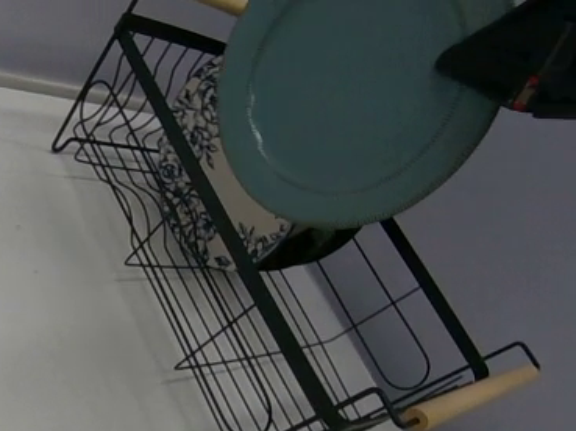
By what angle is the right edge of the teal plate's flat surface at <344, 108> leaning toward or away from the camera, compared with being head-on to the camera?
toward by 17 degrees
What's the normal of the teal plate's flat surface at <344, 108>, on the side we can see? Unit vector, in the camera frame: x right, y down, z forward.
x=-0.36, y=0.00, z=-0.93
